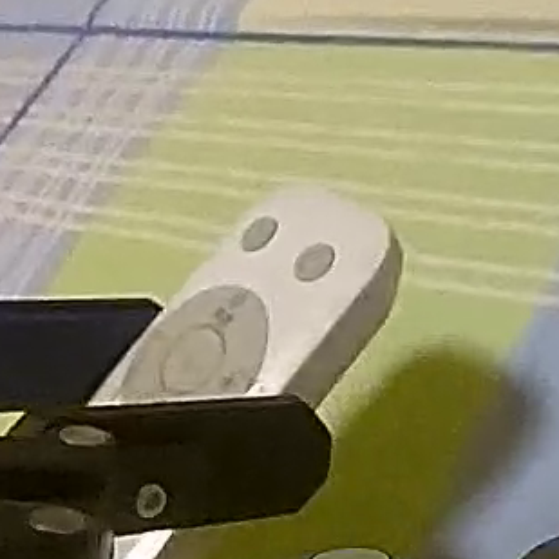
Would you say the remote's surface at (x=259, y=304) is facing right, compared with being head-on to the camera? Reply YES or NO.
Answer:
NO
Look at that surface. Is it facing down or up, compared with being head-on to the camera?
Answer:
up
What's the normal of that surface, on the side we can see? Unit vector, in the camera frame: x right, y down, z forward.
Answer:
(-0.47, -0.61, -0.64)
